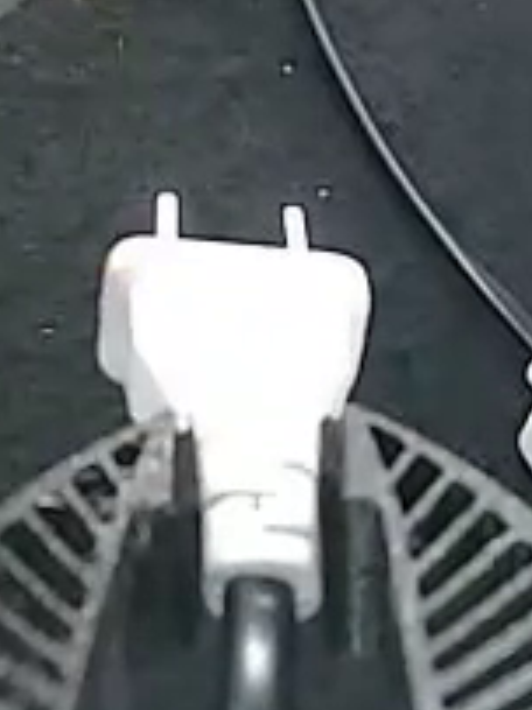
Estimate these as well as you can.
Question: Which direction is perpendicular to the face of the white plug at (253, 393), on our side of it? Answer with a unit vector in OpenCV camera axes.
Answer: [0.04, -0.55, -0.83]

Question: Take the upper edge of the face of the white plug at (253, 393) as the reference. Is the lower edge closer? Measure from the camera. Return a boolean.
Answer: True

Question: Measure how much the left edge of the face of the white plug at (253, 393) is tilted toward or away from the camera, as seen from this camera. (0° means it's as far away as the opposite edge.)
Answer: 2° toward.

